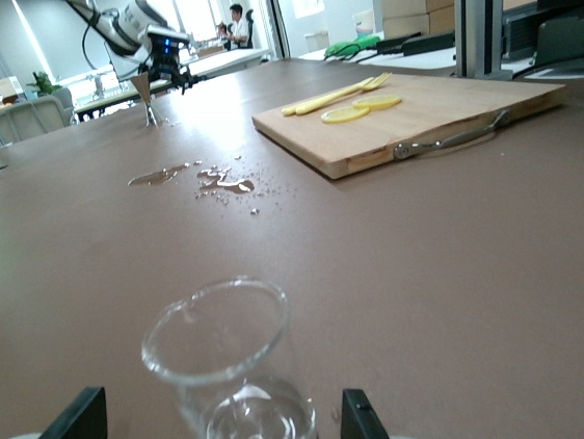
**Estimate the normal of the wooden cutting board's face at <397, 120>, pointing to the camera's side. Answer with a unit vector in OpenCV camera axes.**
x=-0.21, y=-0.88, z=-0.43

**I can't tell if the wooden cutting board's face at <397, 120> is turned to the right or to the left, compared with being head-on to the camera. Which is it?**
left

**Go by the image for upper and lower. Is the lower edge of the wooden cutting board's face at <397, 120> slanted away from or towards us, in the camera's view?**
towards

